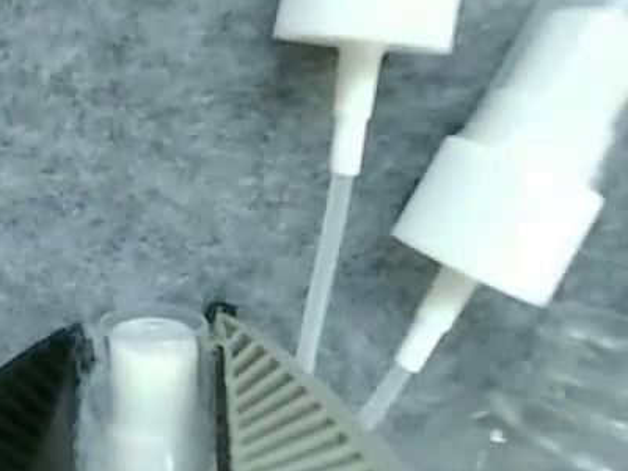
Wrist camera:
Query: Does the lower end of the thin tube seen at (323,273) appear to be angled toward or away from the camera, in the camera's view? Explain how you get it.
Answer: Ends: lower (302,370); upper (345,175)
Axis, upper to lower (right, down, forward): (-0.19, 0.95, 0.26)
Result: away
